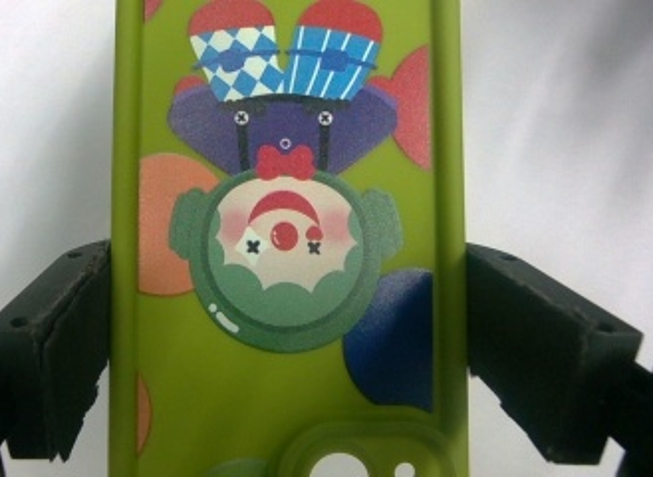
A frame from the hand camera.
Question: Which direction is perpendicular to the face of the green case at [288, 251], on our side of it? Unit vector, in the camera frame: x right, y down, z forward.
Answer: x=0.17, y=-0.04, z=-0.98

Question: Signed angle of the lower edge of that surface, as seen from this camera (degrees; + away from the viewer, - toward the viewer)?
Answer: 0

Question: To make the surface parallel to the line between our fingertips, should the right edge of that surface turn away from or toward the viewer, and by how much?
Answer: Turn it away from the viewer by 1 deg.

